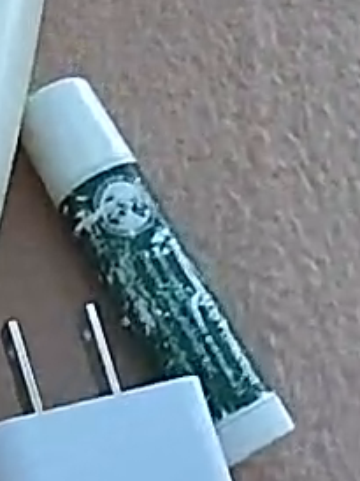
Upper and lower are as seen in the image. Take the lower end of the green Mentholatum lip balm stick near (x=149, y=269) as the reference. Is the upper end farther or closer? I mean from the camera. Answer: farther
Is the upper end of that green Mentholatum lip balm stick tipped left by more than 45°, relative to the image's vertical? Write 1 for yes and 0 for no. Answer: 0
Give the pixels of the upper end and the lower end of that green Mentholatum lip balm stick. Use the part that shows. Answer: (x=34, y=90) and (x=264, y=448)
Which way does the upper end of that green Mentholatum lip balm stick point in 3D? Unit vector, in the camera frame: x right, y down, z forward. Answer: [-0.54, -0.82, 0.18]
